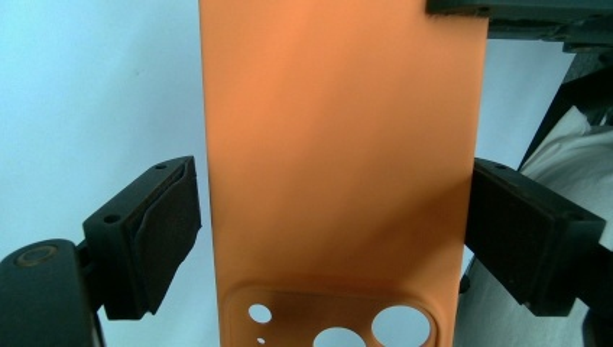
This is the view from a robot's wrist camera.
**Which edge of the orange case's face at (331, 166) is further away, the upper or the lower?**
lower

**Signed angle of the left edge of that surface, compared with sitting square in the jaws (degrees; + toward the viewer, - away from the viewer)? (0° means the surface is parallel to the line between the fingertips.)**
-2

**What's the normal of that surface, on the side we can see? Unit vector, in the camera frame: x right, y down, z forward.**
(-0.04, 0.23, -0.97)

